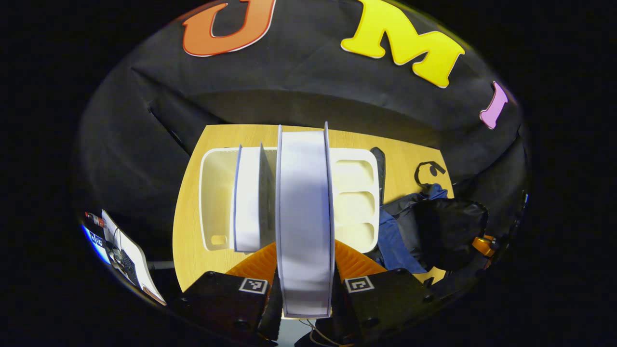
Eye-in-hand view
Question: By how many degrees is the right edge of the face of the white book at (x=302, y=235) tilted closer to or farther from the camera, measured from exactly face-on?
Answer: closer to the camera by 2°

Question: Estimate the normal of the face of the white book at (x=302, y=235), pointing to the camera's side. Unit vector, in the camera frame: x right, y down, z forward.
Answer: (0.00, -0.36, -0.93)

